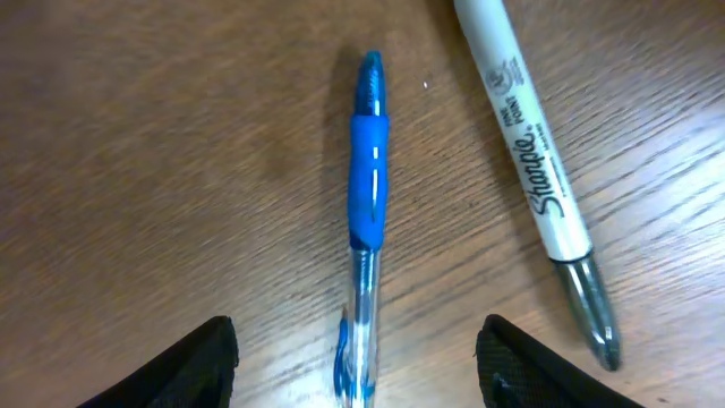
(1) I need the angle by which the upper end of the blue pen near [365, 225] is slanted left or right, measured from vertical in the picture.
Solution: right by 3°
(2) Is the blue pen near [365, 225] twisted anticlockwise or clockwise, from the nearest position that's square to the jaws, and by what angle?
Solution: clockwise by 2°
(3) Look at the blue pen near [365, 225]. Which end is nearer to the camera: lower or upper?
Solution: upper
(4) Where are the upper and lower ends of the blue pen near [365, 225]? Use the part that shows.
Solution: [374, 51] and [356, 407]
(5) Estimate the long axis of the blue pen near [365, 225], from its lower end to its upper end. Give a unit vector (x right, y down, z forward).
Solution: (0.04, -0.92, -0.39)
